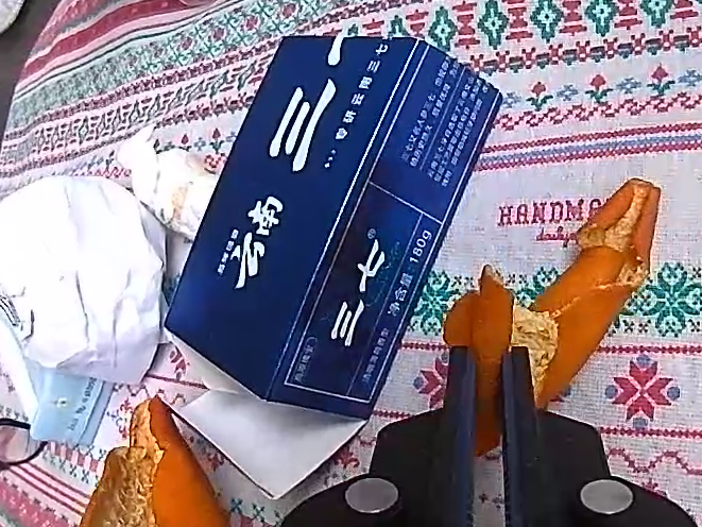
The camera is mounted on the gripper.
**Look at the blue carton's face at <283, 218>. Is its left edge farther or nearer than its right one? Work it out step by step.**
Normal (right, down, forward): (-0.58, -0.25, -0.77)
Result: Farther.

